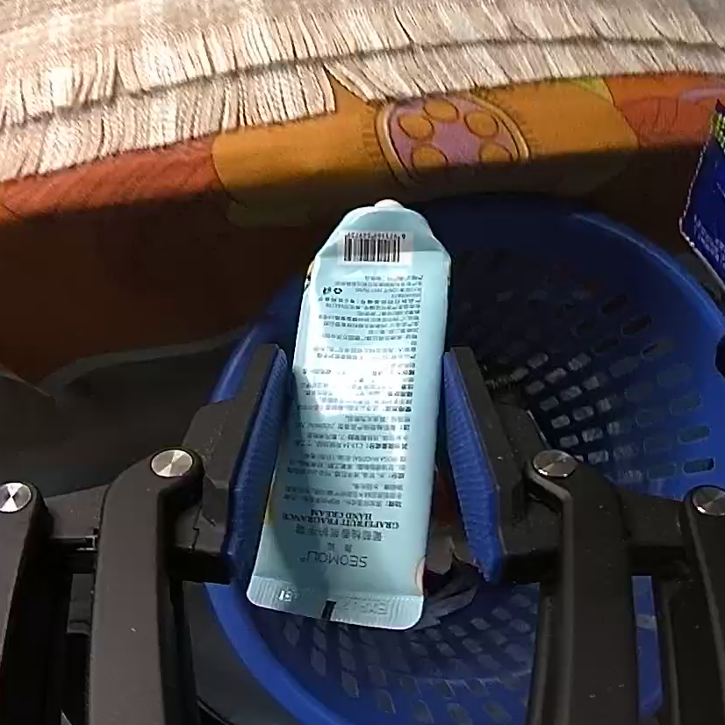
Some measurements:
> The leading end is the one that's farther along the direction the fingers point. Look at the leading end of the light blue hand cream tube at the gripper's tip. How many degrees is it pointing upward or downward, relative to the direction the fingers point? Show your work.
Ends: upper 386,200; lower 331,623
Axis, lower to upper (right, down, forward): [0.12, -0.96, 0.25]
Fingers: [-0.02, -0.50, 0.87]
Result: Up by 46 degrees
